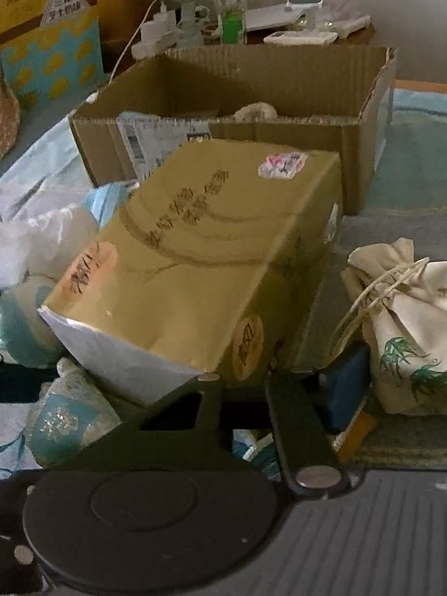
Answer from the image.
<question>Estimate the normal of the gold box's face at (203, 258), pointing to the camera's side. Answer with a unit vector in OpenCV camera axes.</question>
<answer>x=-0.25, y=-0.63, z=-0.73</answer>
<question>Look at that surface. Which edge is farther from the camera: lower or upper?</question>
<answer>Upper</answer>
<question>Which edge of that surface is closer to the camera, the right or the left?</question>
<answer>Right</answer>
